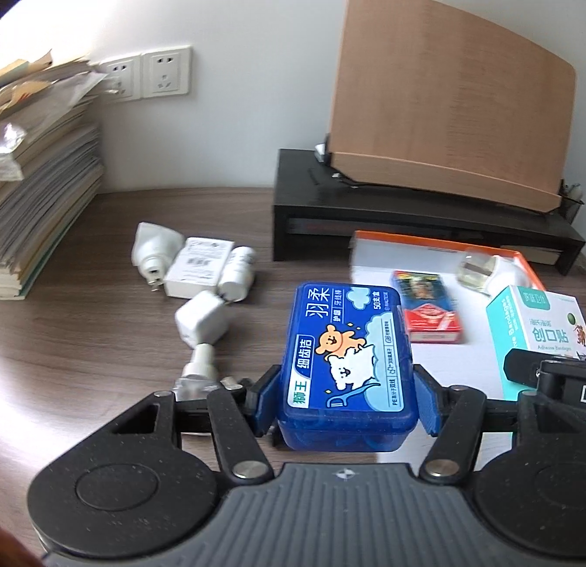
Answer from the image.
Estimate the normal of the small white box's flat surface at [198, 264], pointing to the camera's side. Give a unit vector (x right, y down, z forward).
(0.06, -0.74, -0.67)
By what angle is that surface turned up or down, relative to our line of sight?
Up by 51°.
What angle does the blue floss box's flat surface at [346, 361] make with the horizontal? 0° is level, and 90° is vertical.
4°.
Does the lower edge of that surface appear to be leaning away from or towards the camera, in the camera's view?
Towards the camera.
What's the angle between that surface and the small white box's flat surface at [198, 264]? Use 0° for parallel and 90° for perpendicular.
6°.
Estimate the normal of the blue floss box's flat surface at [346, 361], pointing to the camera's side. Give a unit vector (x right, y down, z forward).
(-0.03, -0.76, -0.65)
